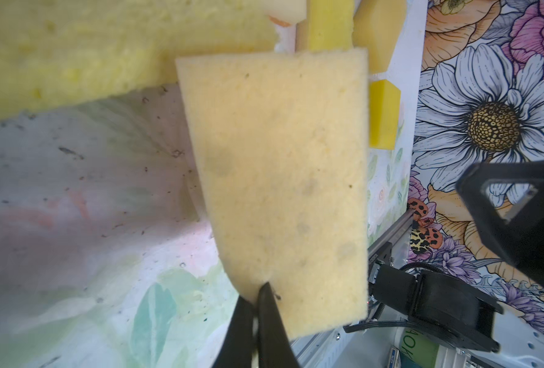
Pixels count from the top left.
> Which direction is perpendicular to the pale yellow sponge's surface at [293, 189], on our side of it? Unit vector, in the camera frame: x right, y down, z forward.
[0.27, 0.19, -0.94]
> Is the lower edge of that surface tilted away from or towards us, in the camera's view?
away
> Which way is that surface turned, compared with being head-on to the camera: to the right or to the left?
right
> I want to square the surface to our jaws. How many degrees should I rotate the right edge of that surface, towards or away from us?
turn it towards us by 11 degrees
